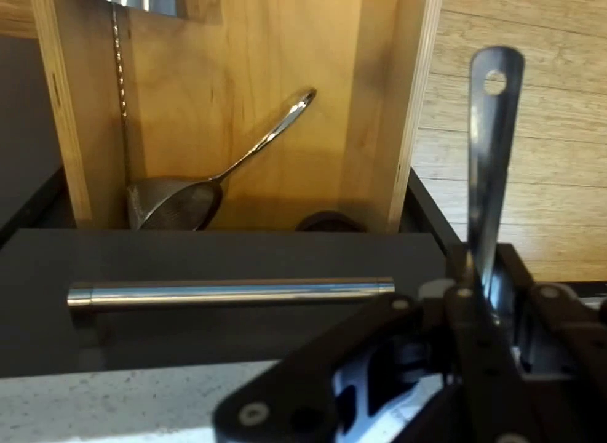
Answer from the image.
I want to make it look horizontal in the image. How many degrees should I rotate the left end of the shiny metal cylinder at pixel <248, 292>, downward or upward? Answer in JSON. {"turn": "up", "degrees": 2}
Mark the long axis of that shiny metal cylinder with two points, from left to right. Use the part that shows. <67, 297> and <394, 288>
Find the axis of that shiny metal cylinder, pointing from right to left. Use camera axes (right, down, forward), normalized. x=-0.99, y=-0.02, z=-0.14
